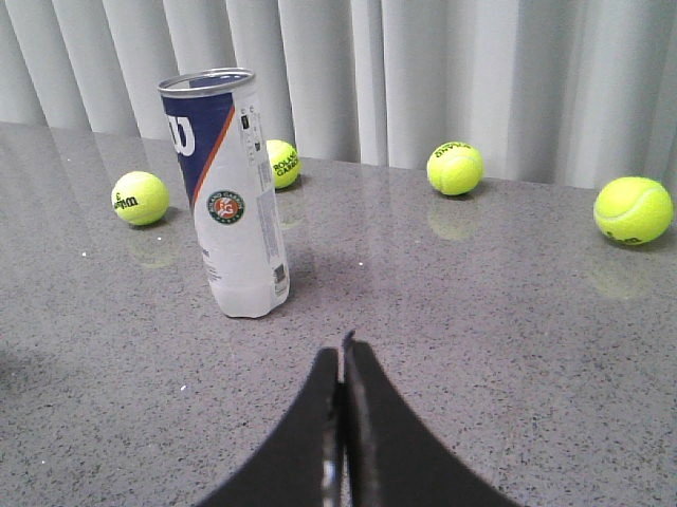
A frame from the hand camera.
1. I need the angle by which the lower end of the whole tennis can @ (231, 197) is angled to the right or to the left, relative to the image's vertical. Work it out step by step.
Ends: lower (257, 316); upper (203, 70)
Result: 13 degrees right
